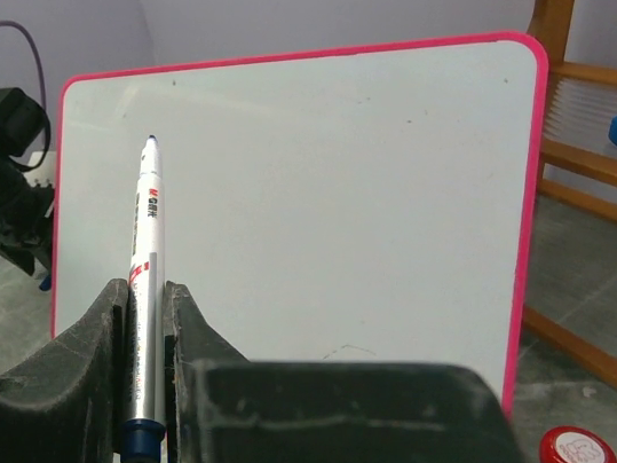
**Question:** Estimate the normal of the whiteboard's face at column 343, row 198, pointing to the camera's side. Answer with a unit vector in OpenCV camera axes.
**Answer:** (-0.27, 0.04, -0.96)

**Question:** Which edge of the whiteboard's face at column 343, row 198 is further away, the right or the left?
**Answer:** the left edge

